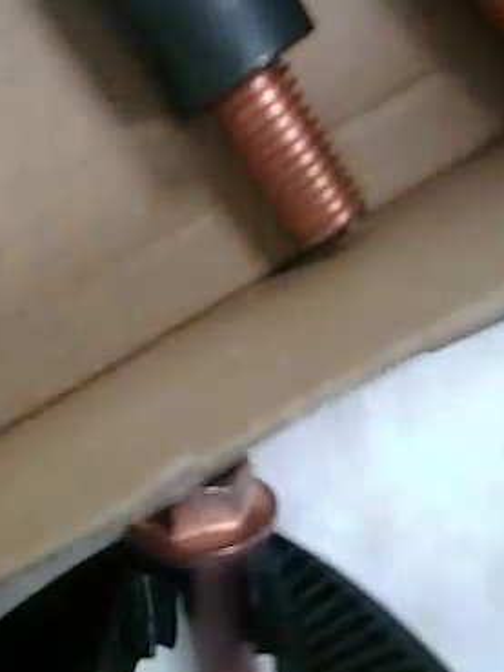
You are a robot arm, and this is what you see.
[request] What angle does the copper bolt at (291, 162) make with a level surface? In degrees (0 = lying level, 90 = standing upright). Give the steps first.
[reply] Ends: upper (245, 81); lower (334, 238)
Axis, lower to upper (right, down, forward): x=-0.53, y=-0.83, z=-0.19
Up: x=0.03, y=0.23, z=-0.97
Result: 1°.
